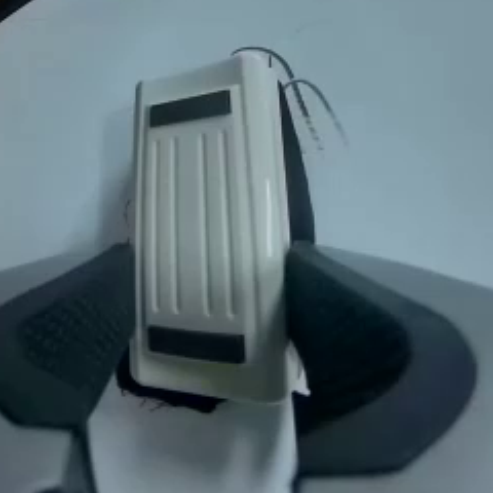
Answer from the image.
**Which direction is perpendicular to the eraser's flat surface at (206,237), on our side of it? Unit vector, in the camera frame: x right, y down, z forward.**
[-0.16, 0.05, -0.99]

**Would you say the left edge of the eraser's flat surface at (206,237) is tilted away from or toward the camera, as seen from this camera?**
away from the camera

